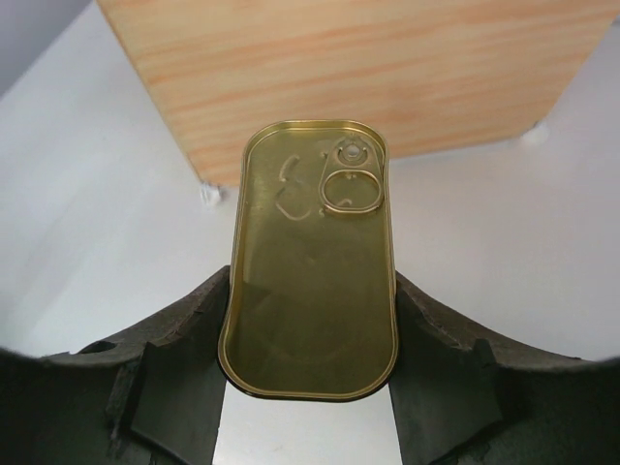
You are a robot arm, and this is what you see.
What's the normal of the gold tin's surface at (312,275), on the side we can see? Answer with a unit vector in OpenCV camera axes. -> x=-0.10, y=-0.44, z=-0.89
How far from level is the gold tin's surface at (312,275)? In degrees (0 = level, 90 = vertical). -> 3 degrees
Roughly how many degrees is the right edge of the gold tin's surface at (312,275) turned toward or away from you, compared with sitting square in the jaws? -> 6 degrees toward
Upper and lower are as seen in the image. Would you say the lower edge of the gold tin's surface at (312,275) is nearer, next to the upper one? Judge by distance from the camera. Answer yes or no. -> Yes
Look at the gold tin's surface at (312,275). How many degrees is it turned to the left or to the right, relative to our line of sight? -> 6 degrees left
